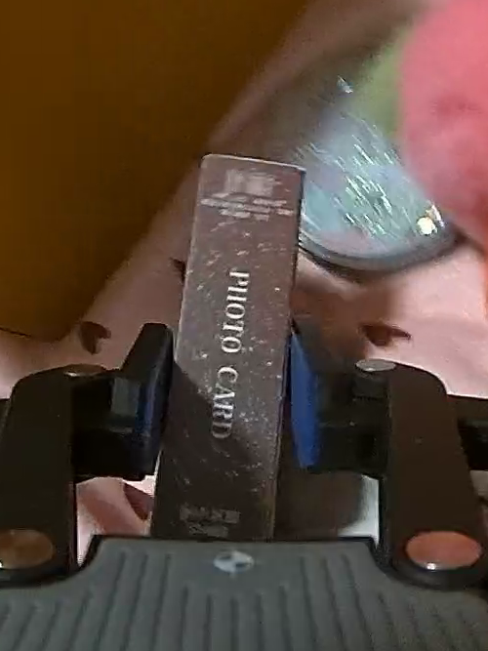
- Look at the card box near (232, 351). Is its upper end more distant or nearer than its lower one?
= more distant
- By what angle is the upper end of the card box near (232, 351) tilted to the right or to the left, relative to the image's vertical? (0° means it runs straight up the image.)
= right by 5°
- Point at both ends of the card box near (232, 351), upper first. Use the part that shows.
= (248, 157) and (215, 544)
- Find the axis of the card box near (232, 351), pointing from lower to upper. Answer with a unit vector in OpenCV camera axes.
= [0.07, -0.95, 0.31]
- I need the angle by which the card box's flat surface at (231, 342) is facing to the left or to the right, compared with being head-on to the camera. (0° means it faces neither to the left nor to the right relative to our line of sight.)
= 0°
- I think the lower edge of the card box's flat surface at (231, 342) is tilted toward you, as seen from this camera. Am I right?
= yep
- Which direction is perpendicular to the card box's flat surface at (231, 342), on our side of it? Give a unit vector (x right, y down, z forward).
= [0.02, -0.31, -0.95]
